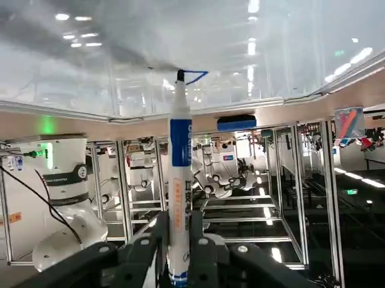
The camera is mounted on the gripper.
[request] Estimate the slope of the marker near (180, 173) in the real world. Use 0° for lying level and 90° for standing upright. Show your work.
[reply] Ends: upper (180, 70); lower (180, 287)
Axis, lower to upper (right, down, forward): [0.01, -1.00, -0.06]
Up: [0.10, 1.00, 0.00]
Result: 83°.
